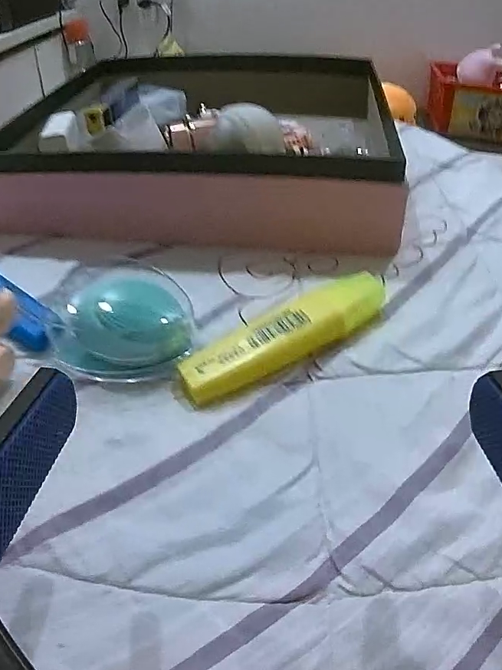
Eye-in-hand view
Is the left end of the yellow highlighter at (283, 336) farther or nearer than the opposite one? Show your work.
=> Ends: left (183, 388); right (381, 280)
Axis, right to left (right, down, forward): [-0.85, 0.45, -0.26]
Result: nearer
